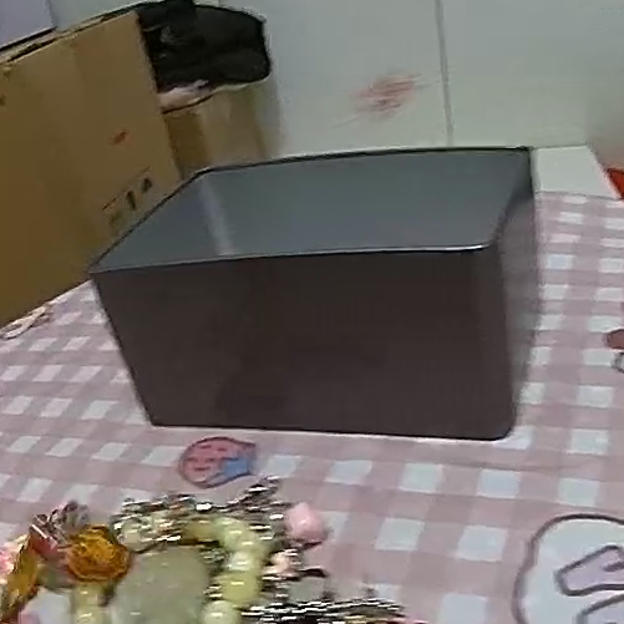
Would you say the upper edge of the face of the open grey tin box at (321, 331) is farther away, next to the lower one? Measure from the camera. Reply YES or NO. NO
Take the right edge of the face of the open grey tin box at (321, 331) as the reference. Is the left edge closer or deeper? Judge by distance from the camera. Deeper
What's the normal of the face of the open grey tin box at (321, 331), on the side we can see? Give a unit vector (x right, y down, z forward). [-0.34, 0.52, -0.79]
